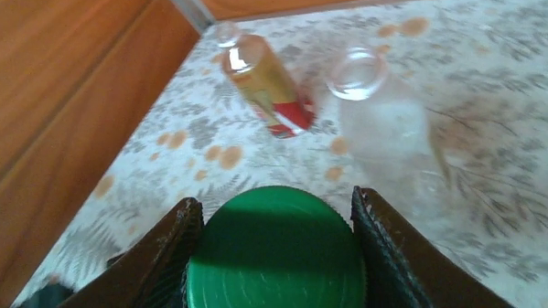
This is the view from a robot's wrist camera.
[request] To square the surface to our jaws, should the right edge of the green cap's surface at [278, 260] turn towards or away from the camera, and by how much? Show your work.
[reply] Normal (right, down, forward): (-0.06, -0.36, -0.93)
Line between the fingertips: (1.00, -0.02, 0.00)
Result: turn it 3 deg away from the camera
